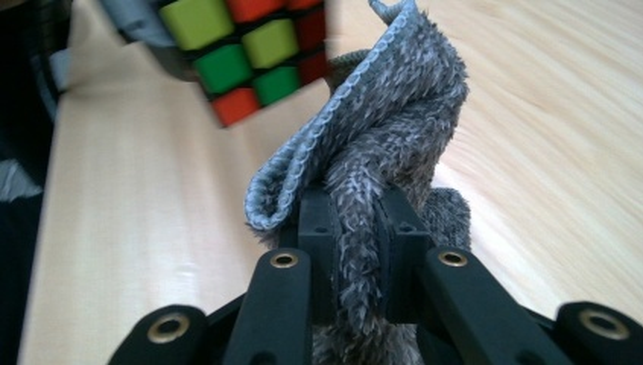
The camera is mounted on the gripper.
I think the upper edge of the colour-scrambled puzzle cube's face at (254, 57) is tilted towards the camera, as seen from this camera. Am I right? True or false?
true
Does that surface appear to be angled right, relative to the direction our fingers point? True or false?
true
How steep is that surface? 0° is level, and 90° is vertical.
85°
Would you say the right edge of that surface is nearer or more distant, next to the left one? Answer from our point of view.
more distant
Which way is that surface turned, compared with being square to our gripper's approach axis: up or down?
down
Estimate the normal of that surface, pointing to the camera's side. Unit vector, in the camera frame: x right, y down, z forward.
[0.54, 0.62, -0.58]
